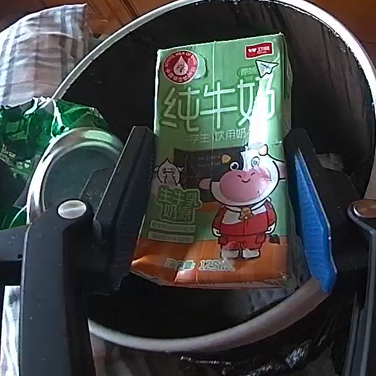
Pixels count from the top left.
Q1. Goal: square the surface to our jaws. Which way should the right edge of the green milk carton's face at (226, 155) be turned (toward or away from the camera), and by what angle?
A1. Turn it 16° away from the camera

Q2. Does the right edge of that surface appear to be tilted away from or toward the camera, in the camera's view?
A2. Toward

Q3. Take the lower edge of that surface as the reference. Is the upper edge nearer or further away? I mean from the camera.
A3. Further away

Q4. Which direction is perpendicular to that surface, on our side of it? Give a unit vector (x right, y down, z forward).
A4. [-0.33, -0.26, -0.91]

